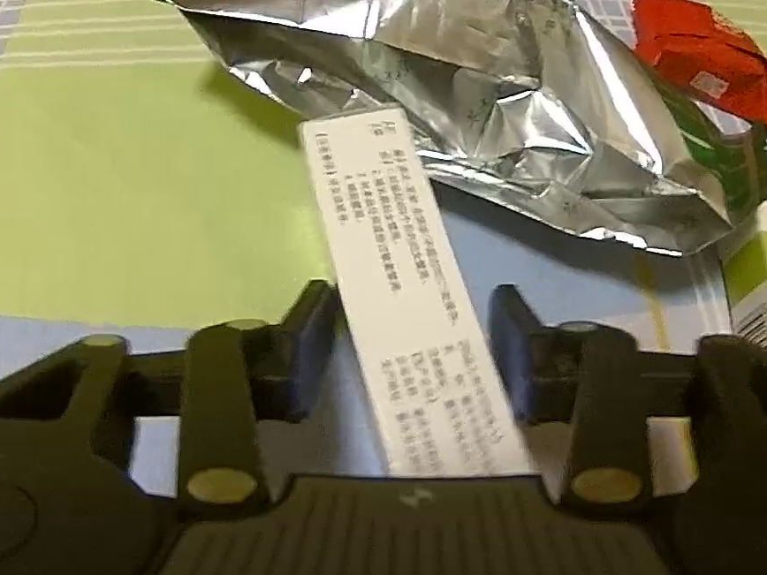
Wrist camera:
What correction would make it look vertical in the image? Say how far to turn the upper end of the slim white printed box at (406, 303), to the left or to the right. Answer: Turn it 17 deg to the right
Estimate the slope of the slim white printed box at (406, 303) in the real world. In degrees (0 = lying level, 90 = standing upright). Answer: 1 deg
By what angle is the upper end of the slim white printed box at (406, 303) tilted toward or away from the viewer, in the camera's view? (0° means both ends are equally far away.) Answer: 19 deg away from the viewer
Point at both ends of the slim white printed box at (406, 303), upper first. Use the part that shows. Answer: (347, 109) and (469, 494)
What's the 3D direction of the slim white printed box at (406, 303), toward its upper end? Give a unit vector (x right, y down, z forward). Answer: (-0.27, -0.90, 0.33)
